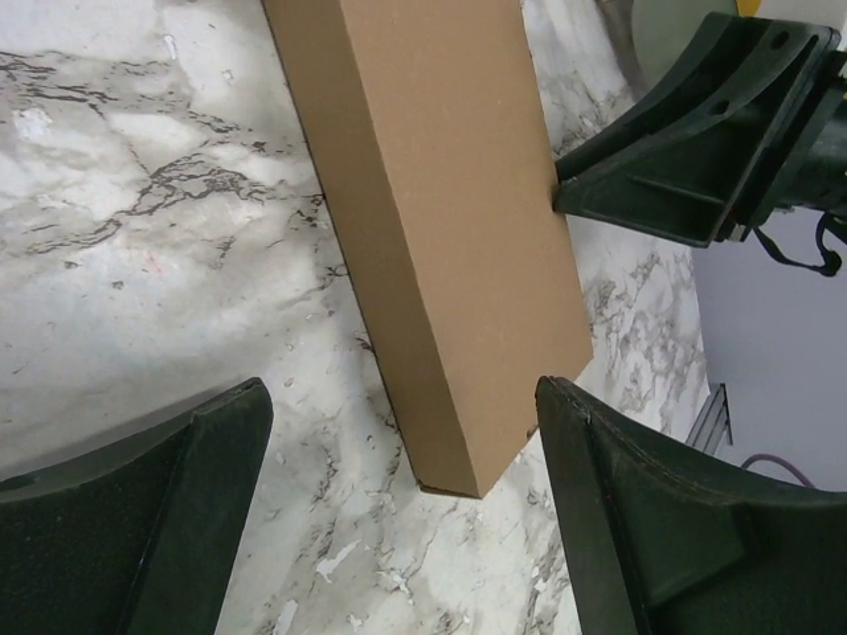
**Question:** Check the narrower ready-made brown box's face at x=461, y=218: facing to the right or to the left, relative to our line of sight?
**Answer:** right

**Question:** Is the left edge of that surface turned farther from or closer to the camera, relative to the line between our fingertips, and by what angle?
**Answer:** 51 deg closer

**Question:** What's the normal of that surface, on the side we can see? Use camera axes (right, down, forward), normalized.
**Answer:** [0.77, -0.05, -0.63]

